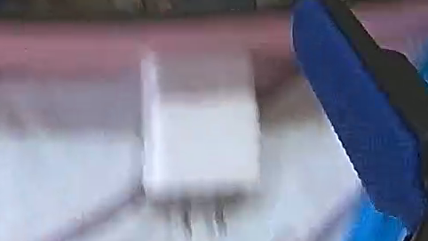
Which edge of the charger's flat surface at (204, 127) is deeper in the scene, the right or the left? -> right
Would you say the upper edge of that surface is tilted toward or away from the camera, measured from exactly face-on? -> away
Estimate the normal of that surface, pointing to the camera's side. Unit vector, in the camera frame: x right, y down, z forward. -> (0.23, -0.19, -0.95)
